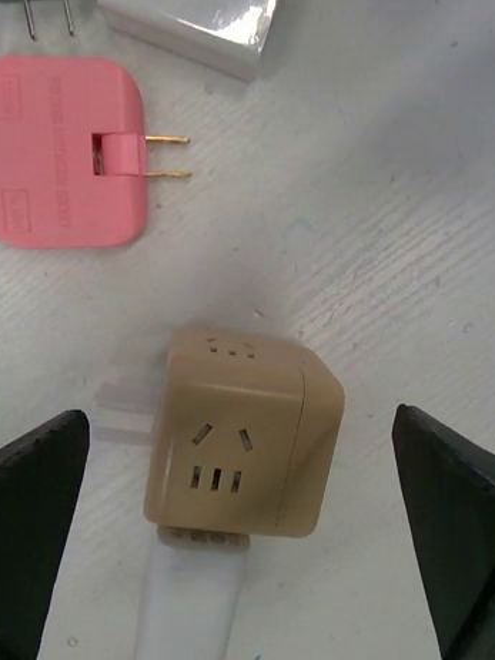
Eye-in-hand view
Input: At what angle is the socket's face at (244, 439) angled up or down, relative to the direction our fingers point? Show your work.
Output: Normal (right, down, forward): x=0.11, y=0.19, z=-0.98
Fingers: x=0.02, y=-0.75, z=0.66
Result: Up by 38 deg.
